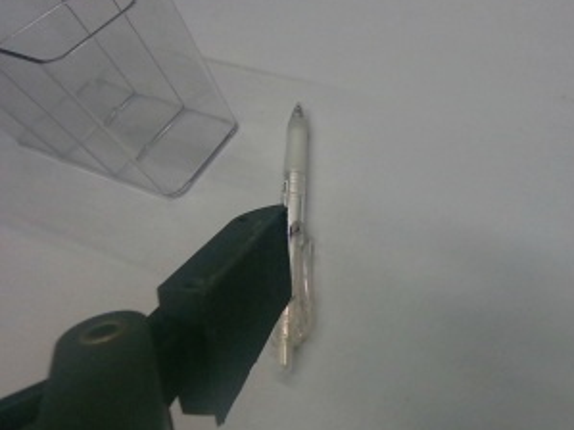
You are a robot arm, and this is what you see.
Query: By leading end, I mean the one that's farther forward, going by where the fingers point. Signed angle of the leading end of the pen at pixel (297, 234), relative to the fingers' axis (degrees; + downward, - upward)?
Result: -43
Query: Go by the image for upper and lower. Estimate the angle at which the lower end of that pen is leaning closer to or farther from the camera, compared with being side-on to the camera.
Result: 29 degrees closer to the camera
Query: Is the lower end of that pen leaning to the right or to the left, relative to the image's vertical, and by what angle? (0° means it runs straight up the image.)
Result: 1 degree to the right
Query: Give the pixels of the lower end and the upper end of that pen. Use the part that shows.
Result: (299, 368) and (295, 104)
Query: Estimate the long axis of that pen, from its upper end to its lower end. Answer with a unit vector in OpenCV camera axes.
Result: (0.00, 0.88, -0.48)
